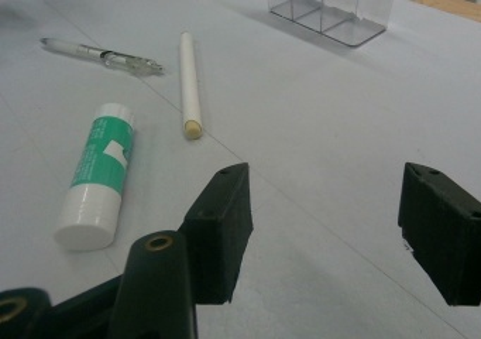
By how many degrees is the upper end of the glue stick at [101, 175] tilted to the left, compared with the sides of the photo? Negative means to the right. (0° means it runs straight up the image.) -15
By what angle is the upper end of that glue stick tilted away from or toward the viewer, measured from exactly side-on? 40 degrees away
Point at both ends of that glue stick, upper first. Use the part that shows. [119, 104] and [81, 250]
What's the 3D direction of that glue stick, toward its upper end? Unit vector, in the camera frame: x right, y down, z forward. x=-0.08, y=-0.76, z=0.65
